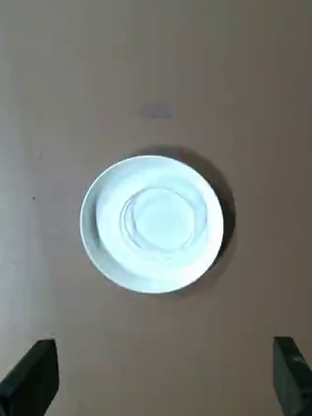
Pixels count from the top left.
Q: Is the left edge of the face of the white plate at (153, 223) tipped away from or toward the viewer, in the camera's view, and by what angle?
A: Away from the viewer by 8°.
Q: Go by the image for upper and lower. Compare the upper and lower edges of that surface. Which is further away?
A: The lower edge.
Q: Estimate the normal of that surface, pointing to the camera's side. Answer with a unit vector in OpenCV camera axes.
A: (-0.12, 0.24, -0.96)
